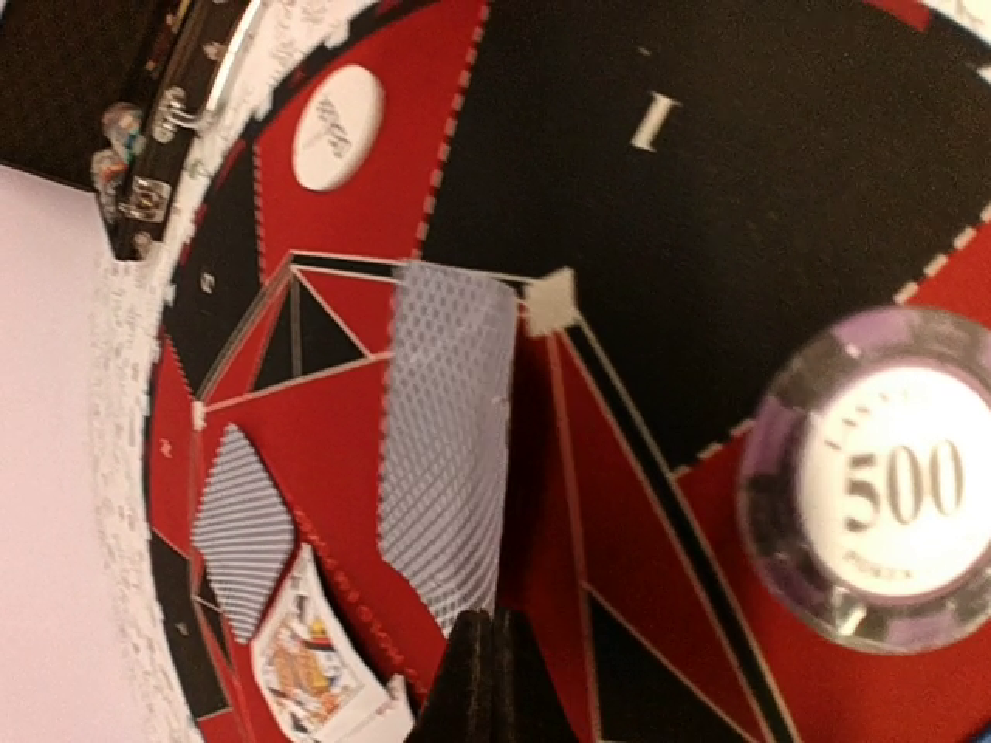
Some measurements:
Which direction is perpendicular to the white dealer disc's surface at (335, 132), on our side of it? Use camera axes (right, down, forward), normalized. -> x=-0.60, y=-0.01, z=-0.80
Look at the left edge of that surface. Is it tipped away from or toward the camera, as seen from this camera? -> away
